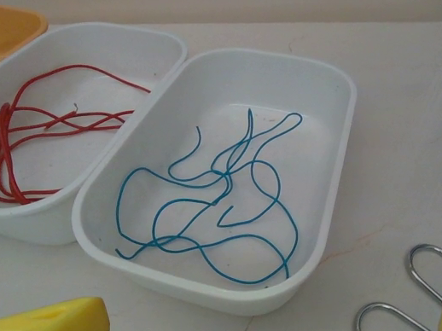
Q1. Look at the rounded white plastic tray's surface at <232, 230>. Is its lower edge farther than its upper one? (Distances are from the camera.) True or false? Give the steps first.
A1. Normal (right, down, forward): (-0.10, -0.67, -0.73)
Result: False.

